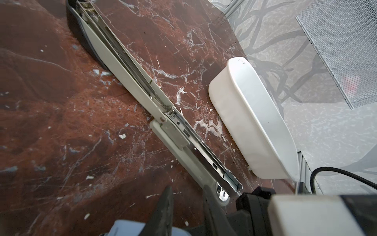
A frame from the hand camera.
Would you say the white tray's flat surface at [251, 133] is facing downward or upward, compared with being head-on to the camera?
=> Downward
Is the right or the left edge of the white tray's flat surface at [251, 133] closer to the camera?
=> The right edge
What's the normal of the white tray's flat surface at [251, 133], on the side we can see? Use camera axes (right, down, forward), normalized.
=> x=-0.65, y=0.45, z=-0.62
